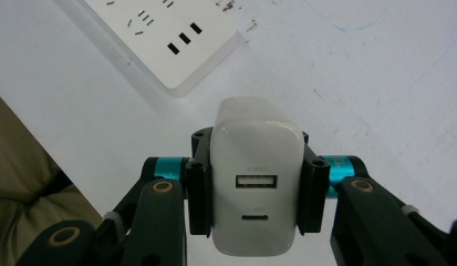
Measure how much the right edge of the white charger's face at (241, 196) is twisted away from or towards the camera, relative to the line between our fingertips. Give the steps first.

Normal (right, down, forward): [0.01, 0.29, -0.96]
Line between the fingertips: [1.00, 0.01, 0.03]
Result: 1 degree towards

